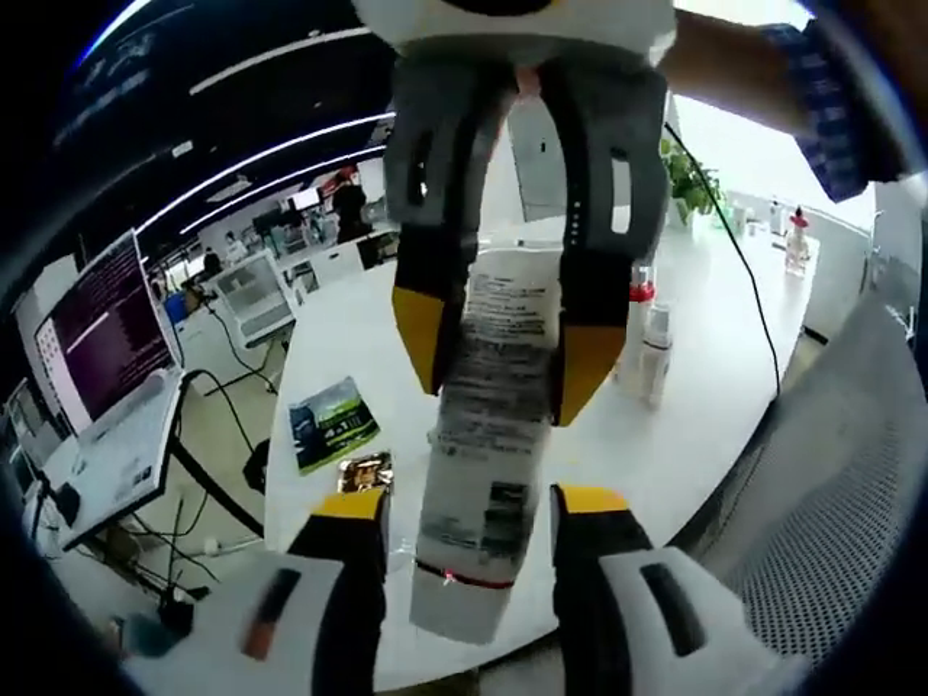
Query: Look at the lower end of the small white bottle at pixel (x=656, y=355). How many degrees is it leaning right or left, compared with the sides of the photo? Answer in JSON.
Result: {"direction": "left", "degrees": 6}
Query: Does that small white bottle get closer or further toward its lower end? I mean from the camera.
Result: further
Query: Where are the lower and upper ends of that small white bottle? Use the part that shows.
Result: (x=648, y=406) and (x=659, y=303)
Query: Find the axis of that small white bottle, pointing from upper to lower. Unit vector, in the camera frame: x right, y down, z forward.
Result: (0.22, 0.87, 0.45)
